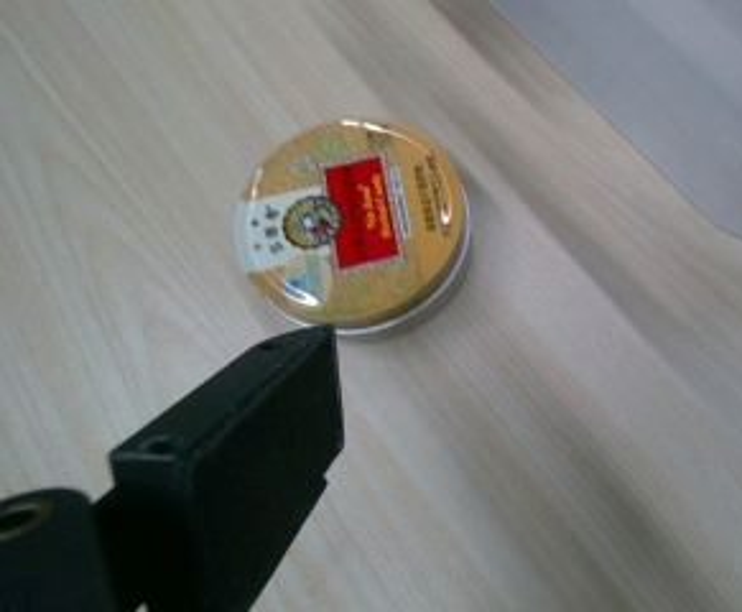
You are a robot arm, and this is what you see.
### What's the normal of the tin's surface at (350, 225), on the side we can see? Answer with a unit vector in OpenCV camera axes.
[-0.27, -0.34, -0.90]

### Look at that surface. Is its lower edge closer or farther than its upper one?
closer

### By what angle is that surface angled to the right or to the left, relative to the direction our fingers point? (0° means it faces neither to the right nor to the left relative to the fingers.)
0 degrees

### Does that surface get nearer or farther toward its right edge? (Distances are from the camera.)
nearer

